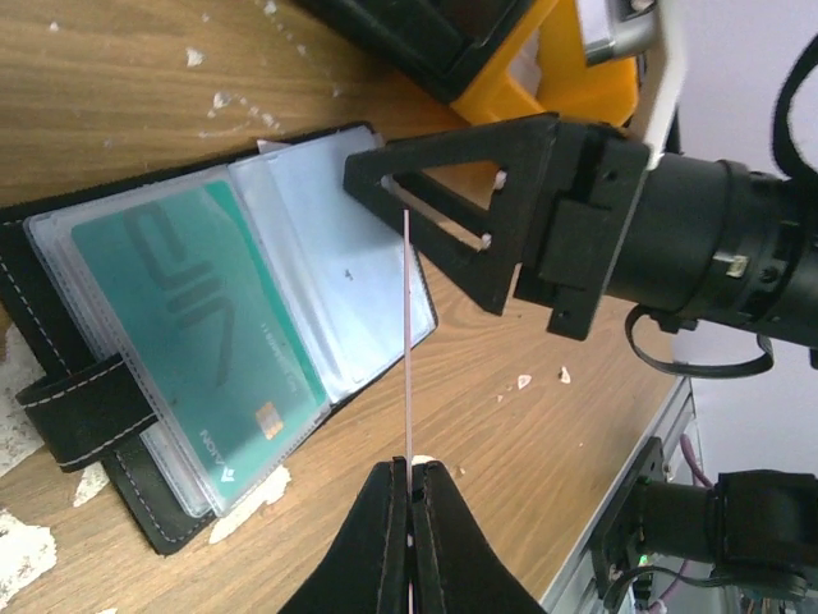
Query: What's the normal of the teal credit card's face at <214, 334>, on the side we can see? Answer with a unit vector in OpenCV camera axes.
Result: (0.77, -0.08, -0.64)
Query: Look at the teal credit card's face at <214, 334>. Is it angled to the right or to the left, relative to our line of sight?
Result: right
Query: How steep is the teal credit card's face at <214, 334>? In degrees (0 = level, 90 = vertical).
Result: 0 degrees
